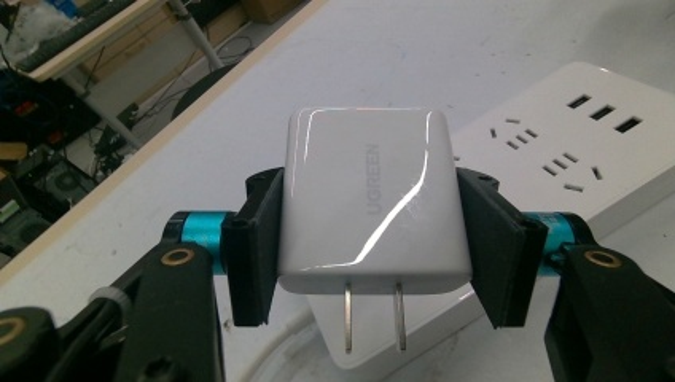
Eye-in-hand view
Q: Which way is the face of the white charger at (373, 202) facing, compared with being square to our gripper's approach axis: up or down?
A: up
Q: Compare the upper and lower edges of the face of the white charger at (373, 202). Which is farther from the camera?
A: upper
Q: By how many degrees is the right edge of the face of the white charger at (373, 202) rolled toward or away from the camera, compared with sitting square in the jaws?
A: 0°
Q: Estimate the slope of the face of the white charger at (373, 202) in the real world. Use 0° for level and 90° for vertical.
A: 24°
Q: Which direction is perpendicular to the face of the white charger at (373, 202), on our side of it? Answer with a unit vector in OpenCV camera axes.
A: x=-0.01, y=-0.44, z=-0.90
